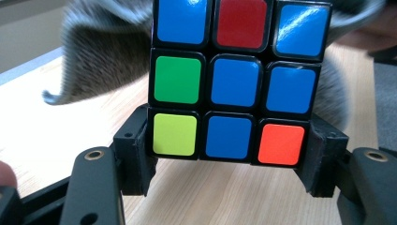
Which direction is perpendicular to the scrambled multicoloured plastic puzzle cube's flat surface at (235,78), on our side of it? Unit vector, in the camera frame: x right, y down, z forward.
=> [-0.02, 0.23, -0.97]
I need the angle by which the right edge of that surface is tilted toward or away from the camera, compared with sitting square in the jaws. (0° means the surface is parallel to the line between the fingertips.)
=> 1° toward
